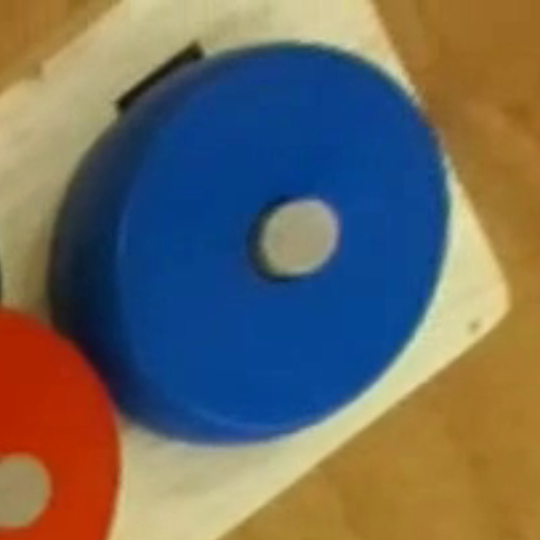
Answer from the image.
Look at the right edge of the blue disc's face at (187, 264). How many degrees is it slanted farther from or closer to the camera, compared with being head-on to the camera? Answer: farther by 32°
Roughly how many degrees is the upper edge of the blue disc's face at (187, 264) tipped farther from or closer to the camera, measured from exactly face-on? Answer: farther by 6°
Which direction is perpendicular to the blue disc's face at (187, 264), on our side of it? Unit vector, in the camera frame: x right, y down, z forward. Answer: [0.56, -0.09, -0.83]
